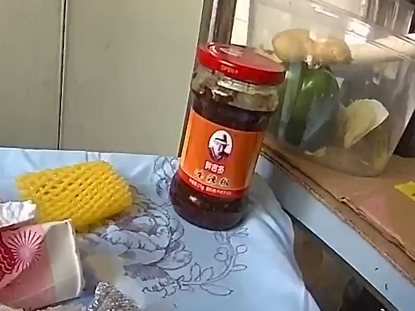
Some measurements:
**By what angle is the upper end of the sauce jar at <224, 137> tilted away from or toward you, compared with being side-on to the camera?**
Toward by 23°.

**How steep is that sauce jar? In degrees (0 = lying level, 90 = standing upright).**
87°.

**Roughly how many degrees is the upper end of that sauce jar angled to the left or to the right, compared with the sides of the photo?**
Right by 11°.

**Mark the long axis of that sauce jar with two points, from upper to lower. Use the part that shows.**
<238, 45> and <204, 228>

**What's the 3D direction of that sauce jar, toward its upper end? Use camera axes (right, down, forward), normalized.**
x=0.18, y=-0.89, z=-0.41

